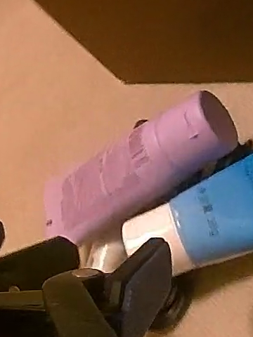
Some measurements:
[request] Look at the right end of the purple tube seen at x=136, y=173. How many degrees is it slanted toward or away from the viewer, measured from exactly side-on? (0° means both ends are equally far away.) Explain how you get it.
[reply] Ends: right x=230, y=115; left x=44, y=231
Axis, left to right (right, down, forward): x=0.65, y=-0.42, z=-0.63
Result: 41 degrees toward
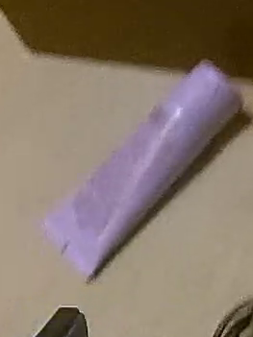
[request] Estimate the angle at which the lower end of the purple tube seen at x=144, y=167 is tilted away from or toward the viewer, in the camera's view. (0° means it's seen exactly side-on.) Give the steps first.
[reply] Ends: lower x=64, y=258; upper x=225, y=76
Axis, upper to lower (right, down, forward): x=-0.66, y=0.75, z=0.06
Result: 2 degrees away
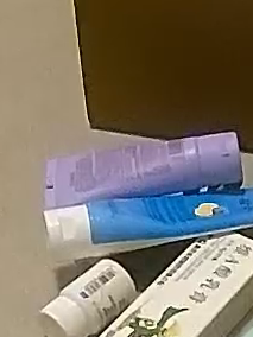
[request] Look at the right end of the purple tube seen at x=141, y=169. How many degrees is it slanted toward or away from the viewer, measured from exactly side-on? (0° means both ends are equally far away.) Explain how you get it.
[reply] Ends: right x=241, y=157; left x=41, y=182
Axis, left to right (right, down, forward): x=0.97, y=-0.12, z=-0.23
Result: 13 degrees toward
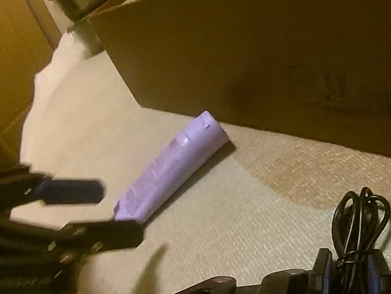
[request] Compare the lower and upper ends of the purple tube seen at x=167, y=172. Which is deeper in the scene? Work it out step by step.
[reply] Ends: lower x=120, y=224; upper x=218, y=123
Axis, upper to lower (right, down, forward): x=-0.73, y=0.67, z=0.10
Result: Lower
